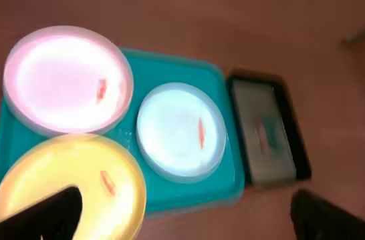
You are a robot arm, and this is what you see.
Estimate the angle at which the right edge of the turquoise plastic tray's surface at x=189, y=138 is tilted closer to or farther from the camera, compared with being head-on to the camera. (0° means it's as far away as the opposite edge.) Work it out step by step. Normal (right, down, forward): [0.44, -0.33, -0.83]
Result: Farther by 29°.
